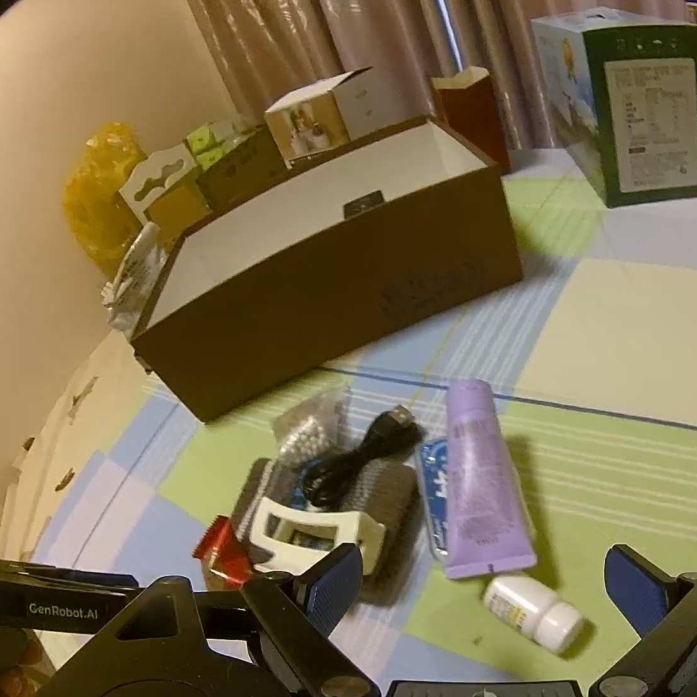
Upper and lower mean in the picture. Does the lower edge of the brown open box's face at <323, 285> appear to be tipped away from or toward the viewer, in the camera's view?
Away.
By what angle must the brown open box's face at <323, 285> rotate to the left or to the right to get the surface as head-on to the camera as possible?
Turn it left by 4 deg.
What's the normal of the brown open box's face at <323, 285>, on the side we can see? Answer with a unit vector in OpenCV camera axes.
[0.11, 0.60, -0.80]
